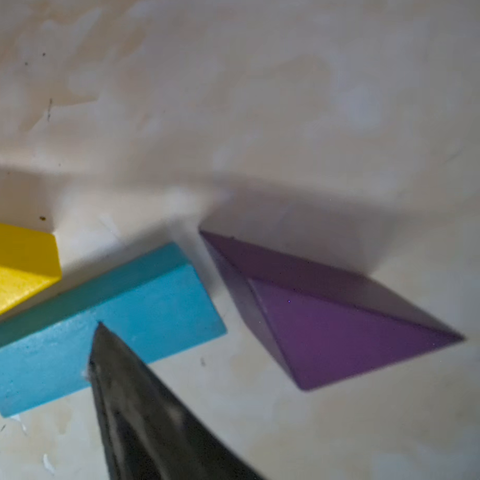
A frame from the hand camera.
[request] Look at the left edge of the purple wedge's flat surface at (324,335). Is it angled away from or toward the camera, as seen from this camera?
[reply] Toward
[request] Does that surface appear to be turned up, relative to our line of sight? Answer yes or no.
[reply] No
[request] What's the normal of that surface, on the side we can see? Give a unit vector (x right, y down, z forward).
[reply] (0.44, 0.39, -0.81)
